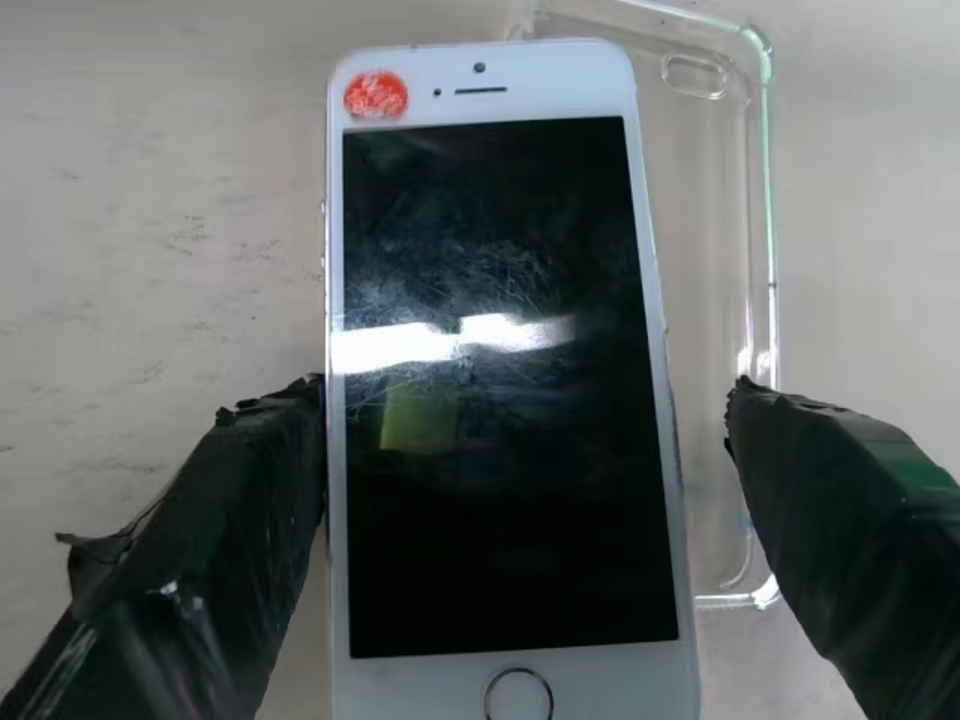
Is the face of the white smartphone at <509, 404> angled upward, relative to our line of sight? Yes.
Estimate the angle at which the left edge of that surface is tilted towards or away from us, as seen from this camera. 6° towards us.
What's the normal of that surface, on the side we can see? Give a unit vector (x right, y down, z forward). (0.06, -0.22, -0.97)
